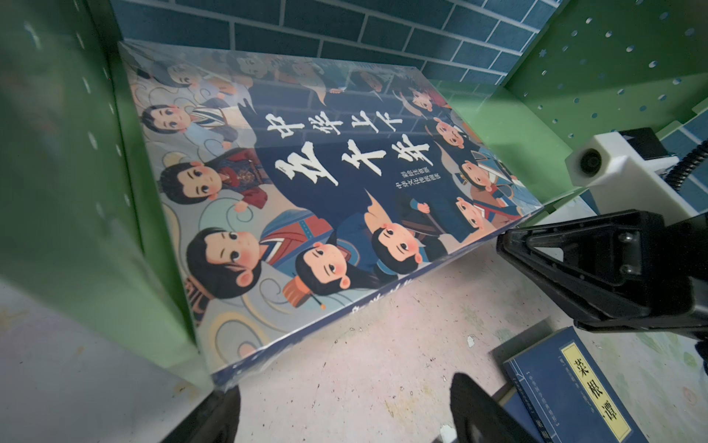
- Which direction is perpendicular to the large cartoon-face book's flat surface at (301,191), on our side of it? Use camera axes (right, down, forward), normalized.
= [0.30, -0.62, -0.73]
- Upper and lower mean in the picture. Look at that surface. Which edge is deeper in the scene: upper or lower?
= upper
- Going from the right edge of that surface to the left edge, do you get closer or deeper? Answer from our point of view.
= closer
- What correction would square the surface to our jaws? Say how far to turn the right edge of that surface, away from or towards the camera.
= turn it 15° towards the camera
